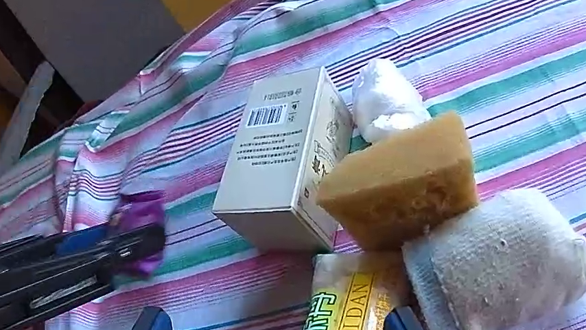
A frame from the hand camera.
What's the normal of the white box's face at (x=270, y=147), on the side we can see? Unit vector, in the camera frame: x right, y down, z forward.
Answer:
x=-0.43, y=-0.54, z=-0.72
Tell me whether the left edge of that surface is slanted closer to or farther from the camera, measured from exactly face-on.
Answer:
farther from the camera
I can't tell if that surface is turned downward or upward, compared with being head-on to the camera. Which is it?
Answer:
upward
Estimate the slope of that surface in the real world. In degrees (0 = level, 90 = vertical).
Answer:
1 degree
